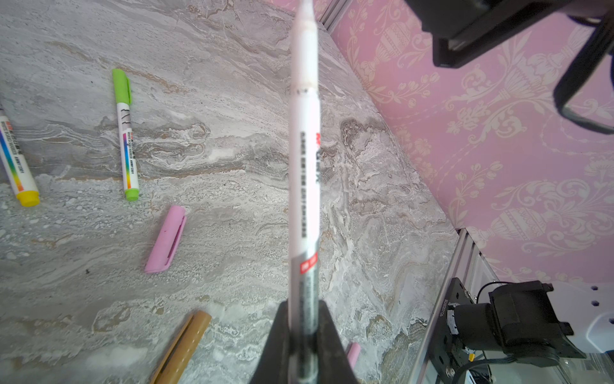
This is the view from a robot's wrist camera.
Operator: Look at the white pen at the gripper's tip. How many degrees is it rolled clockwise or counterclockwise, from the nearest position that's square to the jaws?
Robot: Clockwise by 1 degree
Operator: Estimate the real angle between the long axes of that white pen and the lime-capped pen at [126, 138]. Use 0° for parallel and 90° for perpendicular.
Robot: 32 degrees
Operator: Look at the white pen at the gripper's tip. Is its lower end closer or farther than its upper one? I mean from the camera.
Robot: Farther
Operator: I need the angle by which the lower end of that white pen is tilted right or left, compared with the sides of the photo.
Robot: Left by 1 degree
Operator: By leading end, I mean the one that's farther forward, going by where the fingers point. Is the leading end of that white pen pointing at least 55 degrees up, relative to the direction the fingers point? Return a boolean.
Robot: True
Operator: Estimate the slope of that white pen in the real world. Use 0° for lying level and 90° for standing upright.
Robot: 31 degrees
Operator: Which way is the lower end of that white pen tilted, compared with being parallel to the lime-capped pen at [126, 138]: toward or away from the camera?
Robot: Away
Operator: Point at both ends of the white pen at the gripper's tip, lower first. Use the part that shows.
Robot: [302, 383] and [306, 0]
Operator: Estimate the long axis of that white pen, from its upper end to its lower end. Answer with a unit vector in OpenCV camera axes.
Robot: (-0.01, 0.99, 0.12)
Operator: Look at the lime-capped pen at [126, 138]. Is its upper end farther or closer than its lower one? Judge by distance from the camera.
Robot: Farther
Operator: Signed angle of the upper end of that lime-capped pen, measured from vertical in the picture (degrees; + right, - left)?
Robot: -5
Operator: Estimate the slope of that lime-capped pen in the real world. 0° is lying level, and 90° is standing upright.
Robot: 1 degree
